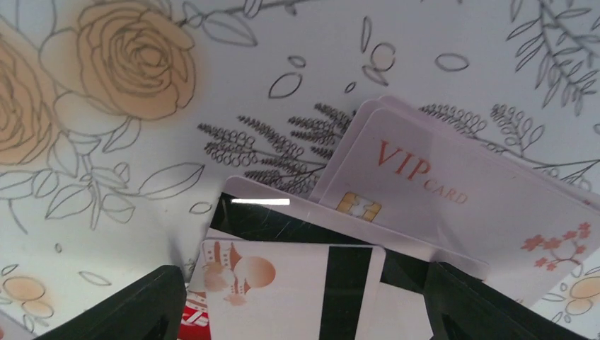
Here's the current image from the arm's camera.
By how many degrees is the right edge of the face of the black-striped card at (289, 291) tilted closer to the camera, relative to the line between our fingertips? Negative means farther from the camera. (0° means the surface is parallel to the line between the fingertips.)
-1
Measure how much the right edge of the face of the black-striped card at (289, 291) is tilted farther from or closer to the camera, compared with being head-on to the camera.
closer by 3 degrees
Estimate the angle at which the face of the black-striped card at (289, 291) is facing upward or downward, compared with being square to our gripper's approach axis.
0 degrees
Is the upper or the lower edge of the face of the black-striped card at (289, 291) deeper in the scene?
lower
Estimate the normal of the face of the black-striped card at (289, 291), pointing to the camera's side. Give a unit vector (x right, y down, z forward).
(-0.01, 0.43, -0.90)
